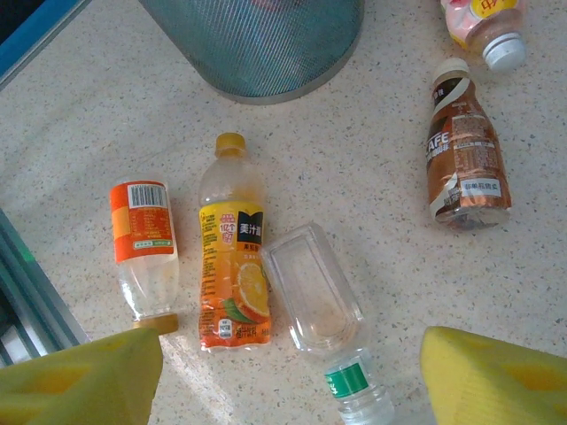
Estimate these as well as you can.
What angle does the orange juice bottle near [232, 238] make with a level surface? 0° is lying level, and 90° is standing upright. 3°
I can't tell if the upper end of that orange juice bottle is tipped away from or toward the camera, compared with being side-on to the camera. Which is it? Away from the camera
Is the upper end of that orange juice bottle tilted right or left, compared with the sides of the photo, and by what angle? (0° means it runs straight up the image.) Left by 2°
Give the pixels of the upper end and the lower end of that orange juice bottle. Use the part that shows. [228, 133] and [236, 347]
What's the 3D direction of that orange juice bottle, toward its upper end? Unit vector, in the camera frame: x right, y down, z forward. x=-0.09, y=-0.93, z=0.36
